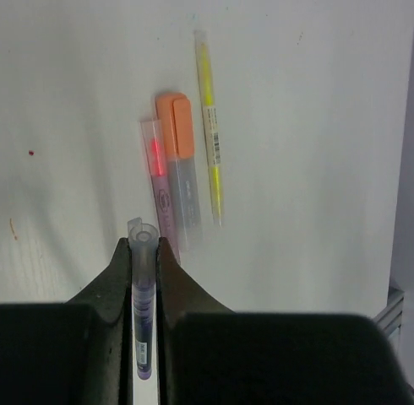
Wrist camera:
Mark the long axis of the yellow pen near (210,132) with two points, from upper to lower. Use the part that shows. (200,30) and (219,225)
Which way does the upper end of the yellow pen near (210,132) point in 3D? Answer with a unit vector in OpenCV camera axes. [-0.10, -0.95, -0.29]
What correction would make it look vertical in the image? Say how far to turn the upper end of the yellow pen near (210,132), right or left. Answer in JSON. {"turn": "right", "degrees": 6}
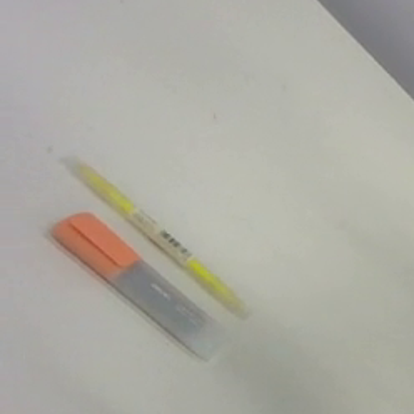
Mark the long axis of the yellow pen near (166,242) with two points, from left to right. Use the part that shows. (75,162) and (247,313)
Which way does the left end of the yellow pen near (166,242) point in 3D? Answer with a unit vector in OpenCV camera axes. [-0.69, -0.69, 0.23]
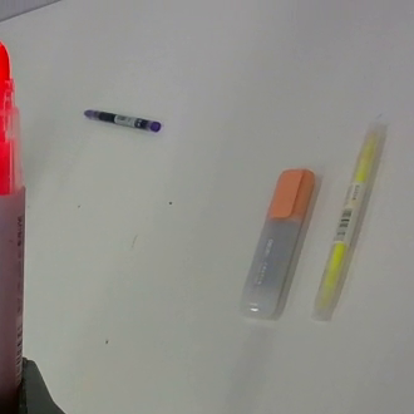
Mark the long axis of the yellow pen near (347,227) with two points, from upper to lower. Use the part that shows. (376,124) and (322,320)
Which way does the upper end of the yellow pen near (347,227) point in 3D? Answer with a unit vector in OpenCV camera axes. [0.26, -0.82, 0.51]
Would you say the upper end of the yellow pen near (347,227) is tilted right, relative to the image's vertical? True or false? true
